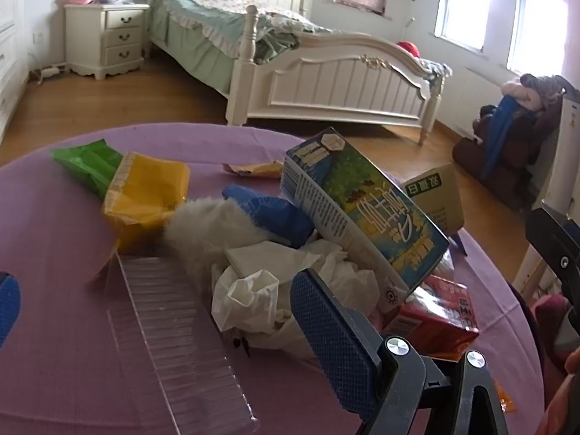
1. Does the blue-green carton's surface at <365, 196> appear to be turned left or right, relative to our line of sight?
right
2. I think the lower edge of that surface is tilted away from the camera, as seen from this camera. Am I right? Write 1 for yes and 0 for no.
0
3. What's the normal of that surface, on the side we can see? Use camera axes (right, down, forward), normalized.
x=0.09, y=-0.53, z=-0.84
